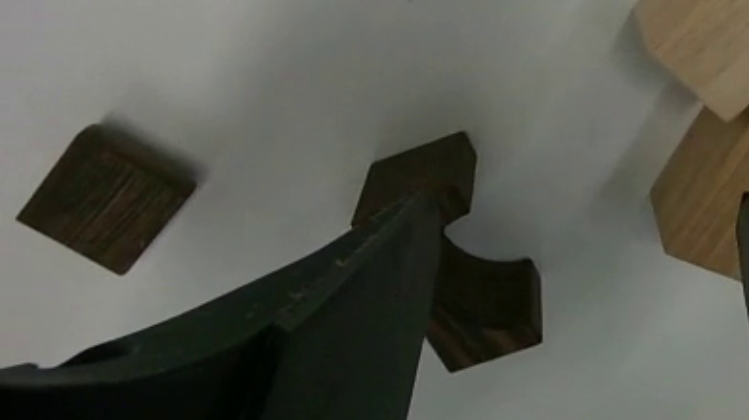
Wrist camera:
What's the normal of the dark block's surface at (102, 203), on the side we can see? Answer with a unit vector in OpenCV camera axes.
[-0.18, 0.54, -0.82]
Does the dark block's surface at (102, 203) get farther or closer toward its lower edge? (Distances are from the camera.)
Farther.
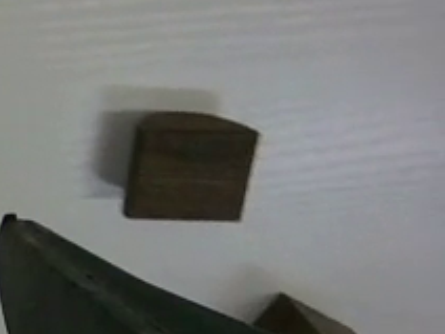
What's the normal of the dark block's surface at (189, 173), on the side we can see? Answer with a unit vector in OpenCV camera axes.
[0.34, 0.35, -0.87]
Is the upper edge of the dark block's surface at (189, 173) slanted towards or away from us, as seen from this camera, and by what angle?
Towards us by 22°.
